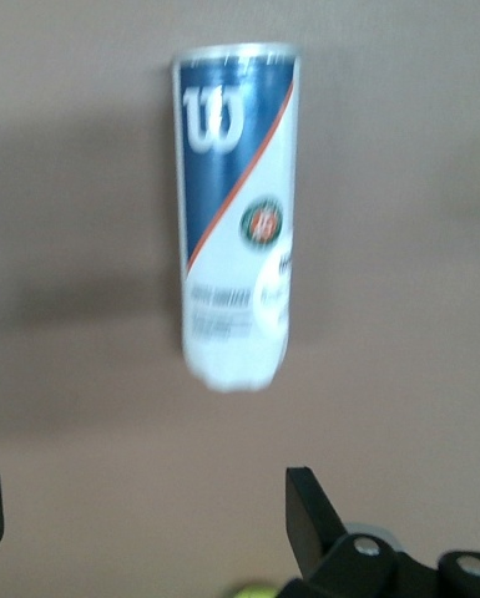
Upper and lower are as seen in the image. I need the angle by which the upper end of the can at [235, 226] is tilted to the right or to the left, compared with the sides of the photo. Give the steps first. Ends: upper [233, 44]; lower [237, 392]
Result: 1 degree to the left
